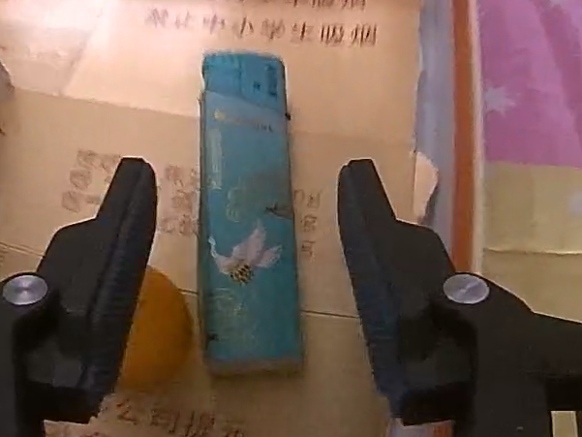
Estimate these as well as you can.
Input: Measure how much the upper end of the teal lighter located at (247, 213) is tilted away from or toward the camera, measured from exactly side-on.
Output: 21° away.
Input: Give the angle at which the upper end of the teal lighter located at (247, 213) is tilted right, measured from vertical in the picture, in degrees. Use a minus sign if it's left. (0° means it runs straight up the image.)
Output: -1
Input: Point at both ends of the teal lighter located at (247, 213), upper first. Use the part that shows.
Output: (246, 51) and (249, 374)
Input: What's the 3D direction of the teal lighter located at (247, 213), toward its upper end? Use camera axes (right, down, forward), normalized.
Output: x=-0.04, y=-0.94, z=0.33
